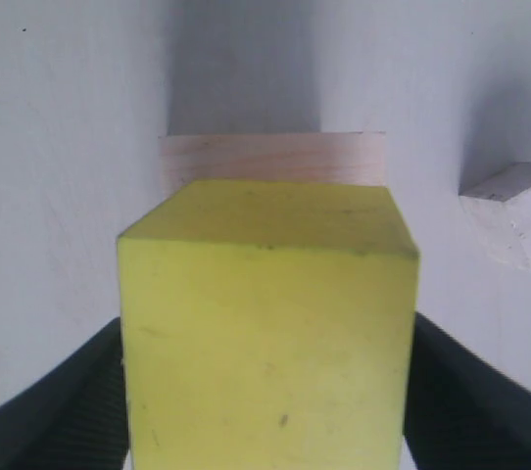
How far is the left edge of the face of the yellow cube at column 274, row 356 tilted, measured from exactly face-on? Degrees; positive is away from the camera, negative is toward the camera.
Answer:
7
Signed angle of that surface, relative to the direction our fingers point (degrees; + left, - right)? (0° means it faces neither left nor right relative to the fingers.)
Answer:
8
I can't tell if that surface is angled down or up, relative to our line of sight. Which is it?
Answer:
Down
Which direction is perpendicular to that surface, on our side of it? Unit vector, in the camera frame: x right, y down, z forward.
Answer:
[-0.12, 0.30, -0.95]
